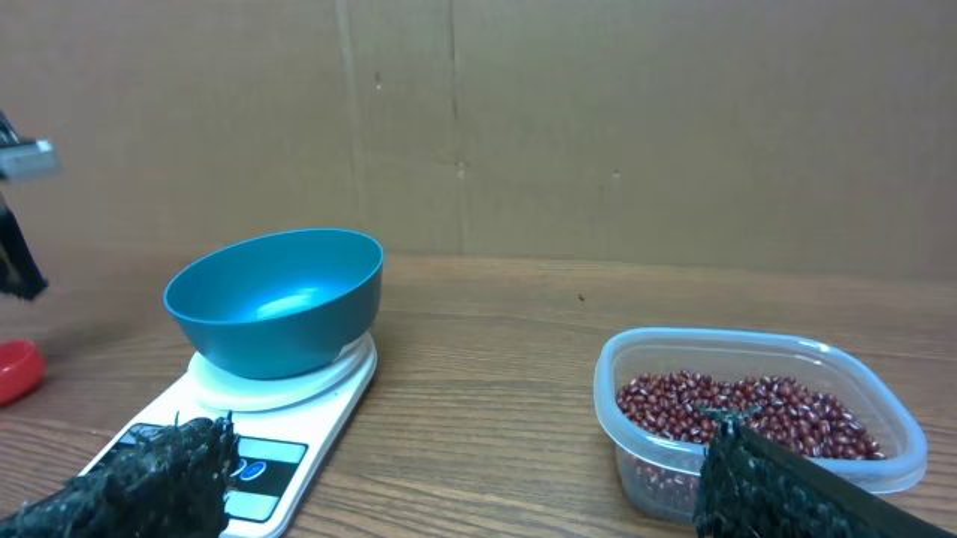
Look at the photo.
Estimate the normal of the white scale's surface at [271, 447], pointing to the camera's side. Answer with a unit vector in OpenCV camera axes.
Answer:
x=-0.05, y=-0.86, z=-0.51
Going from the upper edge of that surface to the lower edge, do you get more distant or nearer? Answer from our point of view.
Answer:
nearer
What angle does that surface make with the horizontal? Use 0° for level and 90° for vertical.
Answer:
5 degrees
